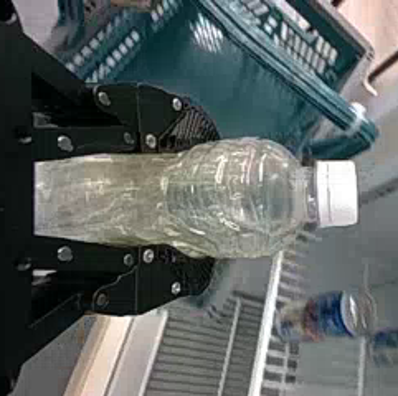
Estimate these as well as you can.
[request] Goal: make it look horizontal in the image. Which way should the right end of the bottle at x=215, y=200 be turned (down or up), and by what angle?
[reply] Turn it down by 2°.
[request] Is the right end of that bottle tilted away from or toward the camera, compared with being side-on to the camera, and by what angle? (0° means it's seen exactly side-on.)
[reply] Toward by 5°.
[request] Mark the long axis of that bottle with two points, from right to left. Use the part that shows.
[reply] x=356, y=194 and x=34, y=207
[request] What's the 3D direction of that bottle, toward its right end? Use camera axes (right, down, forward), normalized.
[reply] (0.99, -0.04, -0.12)
